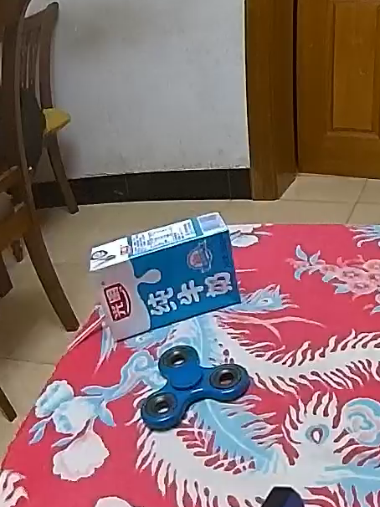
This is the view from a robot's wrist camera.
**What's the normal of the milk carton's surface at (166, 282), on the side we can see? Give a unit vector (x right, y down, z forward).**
(0.14, 0.41, -0.90)

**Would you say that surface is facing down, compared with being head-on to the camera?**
yes

